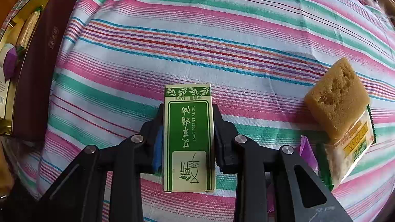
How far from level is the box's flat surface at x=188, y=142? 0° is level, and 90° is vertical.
7°
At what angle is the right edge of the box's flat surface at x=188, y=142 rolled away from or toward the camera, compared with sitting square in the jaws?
toward by 2°
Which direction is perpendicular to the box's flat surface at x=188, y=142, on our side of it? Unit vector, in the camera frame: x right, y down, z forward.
[0.03, -0.27, -0.96]
